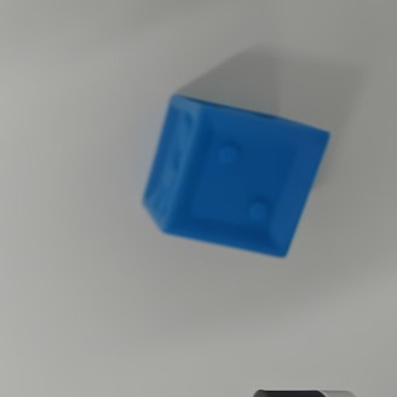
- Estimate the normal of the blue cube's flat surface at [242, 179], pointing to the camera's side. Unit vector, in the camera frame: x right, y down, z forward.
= (0.26, 0.21, -0.94)
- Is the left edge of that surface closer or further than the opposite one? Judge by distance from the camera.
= closer
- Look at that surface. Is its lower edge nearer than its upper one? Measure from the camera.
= no
